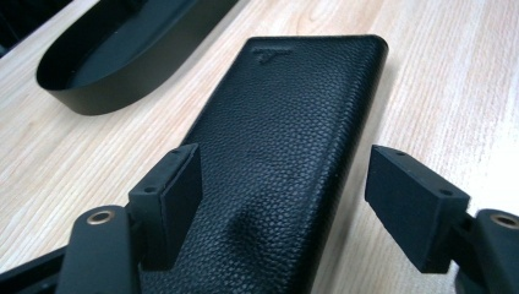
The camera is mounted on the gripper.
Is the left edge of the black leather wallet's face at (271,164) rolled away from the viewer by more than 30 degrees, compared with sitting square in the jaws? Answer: no
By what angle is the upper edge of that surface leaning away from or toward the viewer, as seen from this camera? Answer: away from the viewer by 30 degrees
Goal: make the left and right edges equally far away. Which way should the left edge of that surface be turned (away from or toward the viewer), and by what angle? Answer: turn it toward the viewer by 20 degrees
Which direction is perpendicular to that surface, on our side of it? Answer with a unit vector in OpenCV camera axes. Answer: (-0.33, -0.53, -0.78)
